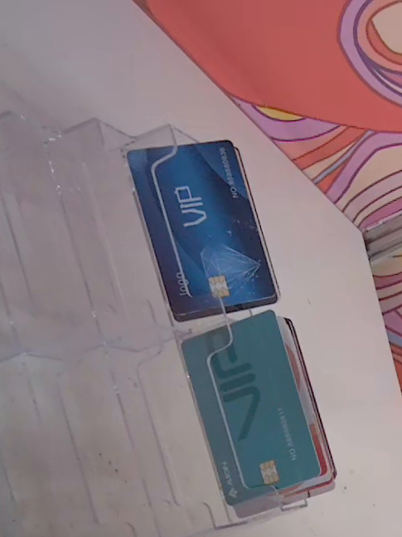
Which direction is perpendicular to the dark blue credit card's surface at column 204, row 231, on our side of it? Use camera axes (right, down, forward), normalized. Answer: (-0.17, -0.40, -0.90)
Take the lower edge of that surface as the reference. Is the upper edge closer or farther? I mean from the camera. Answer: farther
